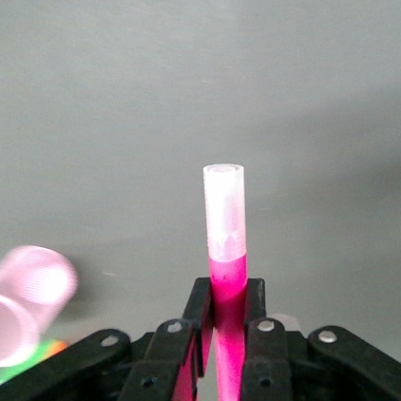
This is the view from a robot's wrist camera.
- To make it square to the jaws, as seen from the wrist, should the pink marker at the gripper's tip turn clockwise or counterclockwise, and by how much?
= 0°
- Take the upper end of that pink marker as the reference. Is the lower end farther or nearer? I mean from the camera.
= Farther
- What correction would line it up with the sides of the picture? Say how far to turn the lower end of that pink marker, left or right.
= Turn it 2° left
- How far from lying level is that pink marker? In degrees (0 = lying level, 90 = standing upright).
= 9°
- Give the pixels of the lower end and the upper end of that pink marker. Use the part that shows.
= column 231, row 400 and column 225, row 164
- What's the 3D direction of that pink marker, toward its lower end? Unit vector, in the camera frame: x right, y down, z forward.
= [0.04, 0.97, 0.22]
